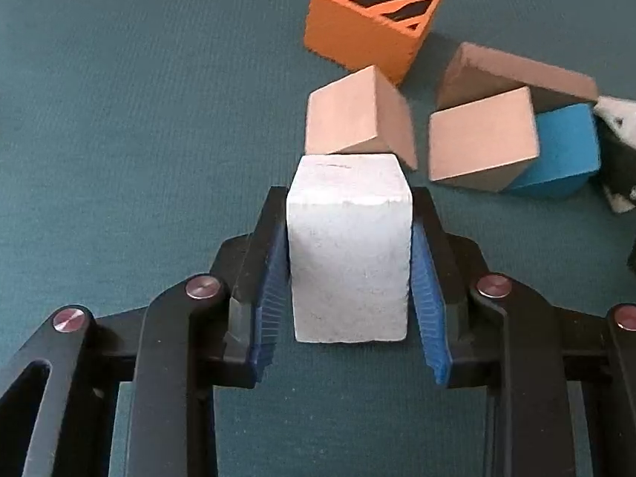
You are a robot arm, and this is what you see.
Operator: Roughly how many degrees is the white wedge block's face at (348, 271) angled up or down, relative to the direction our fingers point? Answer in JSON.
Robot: {"direction": "up", "degrees": 15}
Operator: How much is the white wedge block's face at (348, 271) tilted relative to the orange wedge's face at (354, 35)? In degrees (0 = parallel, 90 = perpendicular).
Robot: 48 degrees
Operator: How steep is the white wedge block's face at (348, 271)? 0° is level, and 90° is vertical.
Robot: 41 degrees
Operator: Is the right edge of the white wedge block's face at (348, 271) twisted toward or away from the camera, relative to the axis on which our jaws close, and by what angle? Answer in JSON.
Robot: {"direction": "away", "degrees": 1}
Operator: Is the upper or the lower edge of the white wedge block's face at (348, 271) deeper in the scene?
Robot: Lower
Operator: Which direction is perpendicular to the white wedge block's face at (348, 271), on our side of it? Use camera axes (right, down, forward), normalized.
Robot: (-0.05, 0.34, -0.94)
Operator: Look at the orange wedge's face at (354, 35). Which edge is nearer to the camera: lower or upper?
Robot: Upper
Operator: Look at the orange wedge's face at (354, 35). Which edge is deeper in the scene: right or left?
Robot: Left
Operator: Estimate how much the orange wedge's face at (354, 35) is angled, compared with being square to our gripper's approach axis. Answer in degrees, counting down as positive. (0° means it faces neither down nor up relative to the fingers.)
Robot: 27
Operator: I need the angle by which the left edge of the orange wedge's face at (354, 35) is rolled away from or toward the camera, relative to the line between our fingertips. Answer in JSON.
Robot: {"direction": "away", "degrees": 26}
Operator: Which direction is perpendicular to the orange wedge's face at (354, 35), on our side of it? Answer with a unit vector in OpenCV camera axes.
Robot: (-0.47, 0.79, -0.39)
